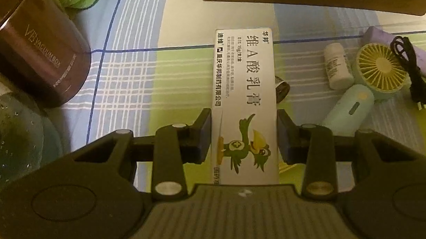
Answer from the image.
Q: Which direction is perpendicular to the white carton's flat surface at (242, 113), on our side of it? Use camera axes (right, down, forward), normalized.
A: (-0.12, -0.25, -0.96)
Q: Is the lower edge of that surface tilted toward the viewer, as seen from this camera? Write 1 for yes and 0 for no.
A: 1
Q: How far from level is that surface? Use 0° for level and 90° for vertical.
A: 4 degrees.
